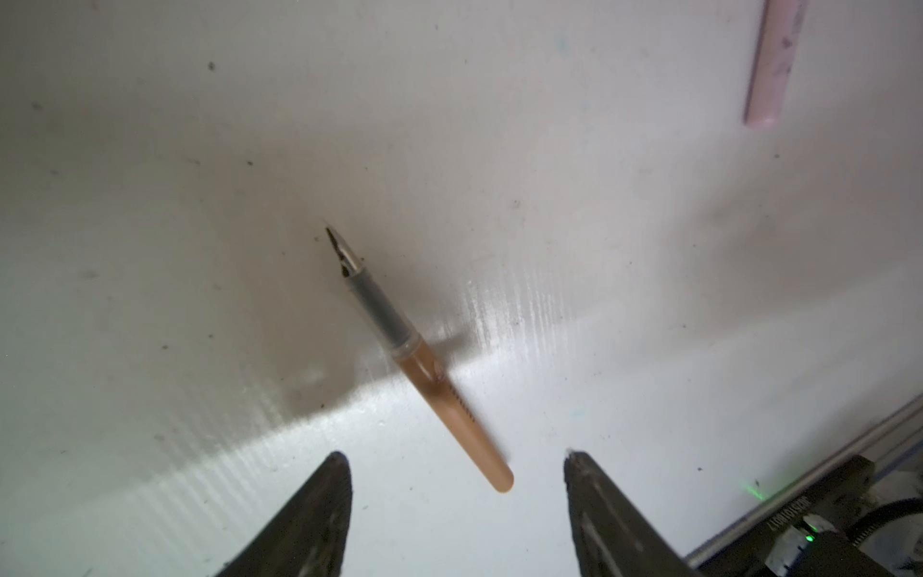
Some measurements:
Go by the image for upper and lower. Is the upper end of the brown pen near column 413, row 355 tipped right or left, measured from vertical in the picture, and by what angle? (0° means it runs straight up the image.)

35° left

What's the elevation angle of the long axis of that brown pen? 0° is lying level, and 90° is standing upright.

4°

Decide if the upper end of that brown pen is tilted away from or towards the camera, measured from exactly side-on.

towards

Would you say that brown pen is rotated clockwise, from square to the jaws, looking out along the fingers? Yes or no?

no

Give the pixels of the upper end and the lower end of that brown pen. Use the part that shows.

column 325, row 228 and column 507, row 491

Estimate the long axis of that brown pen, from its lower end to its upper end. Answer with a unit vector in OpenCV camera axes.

x=-0.49, y=-0.80, z=-0.35

